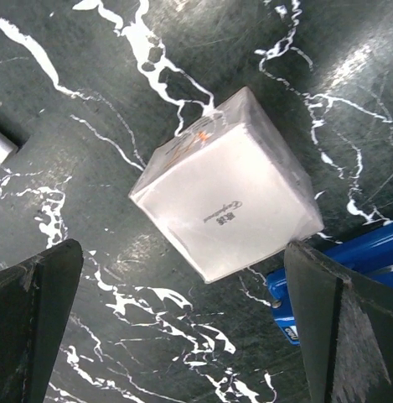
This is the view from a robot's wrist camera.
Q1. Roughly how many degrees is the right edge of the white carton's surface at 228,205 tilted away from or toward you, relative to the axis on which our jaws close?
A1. Toward me by 7°.

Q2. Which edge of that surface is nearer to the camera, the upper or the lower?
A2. The upper edge.

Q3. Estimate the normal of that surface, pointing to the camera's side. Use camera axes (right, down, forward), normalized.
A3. (-0.12, 0.51, -0.85)

